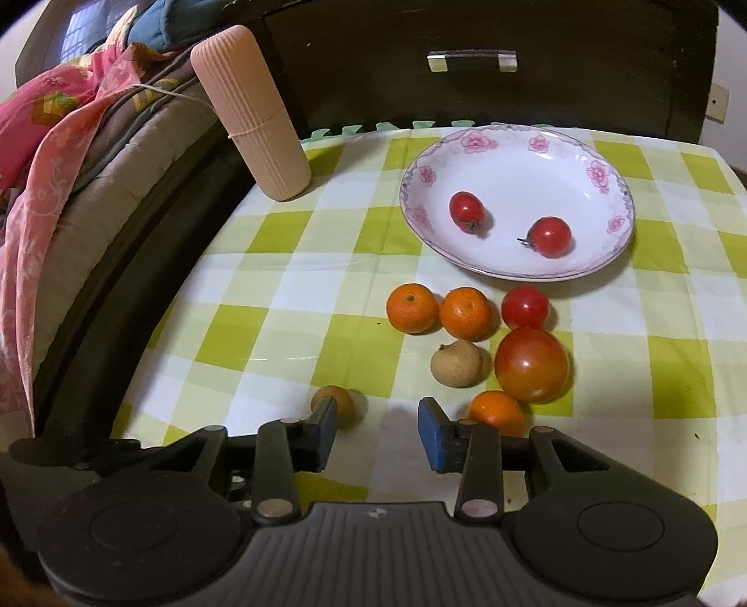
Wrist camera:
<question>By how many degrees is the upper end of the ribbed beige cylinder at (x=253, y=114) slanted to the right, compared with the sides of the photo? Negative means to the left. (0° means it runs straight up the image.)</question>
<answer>-27</answer>
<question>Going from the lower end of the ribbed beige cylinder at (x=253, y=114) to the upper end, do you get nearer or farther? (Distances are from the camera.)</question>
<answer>Nearer</answer>
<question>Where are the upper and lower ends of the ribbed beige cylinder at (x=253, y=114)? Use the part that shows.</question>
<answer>(x=214, y=35) and (x=295, y=195)</answer>
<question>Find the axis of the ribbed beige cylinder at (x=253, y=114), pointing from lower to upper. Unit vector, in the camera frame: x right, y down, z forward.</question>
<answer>x=-0.23, y=-0.54, z=-0.81</answer>
